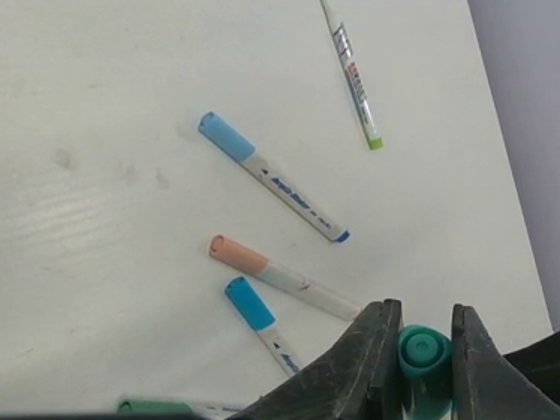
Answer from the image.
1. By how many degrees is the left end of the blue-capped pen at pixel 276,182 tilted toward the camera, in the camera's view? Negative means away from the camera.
31
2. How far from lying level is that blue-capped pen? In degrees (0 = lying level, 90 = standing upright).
1°
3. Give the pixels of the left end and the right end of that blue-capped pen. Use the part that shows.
203,117 and 344,242
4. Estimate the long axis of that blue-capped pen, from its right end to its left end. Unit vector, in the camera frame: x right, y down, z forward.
(-0.64, -0.56, -0.53)
